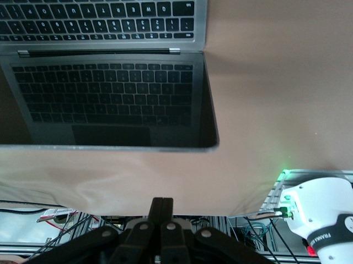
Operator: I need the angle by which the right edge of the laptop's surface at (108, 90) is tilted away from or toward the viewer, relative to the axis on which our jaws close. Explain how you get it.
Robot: Normal (right, down, forward): [-0.05, -0.76, -0.65]
Line between the fingertips: [1.00, -0.01, 0.00]
Result: toward the viewer by 2°
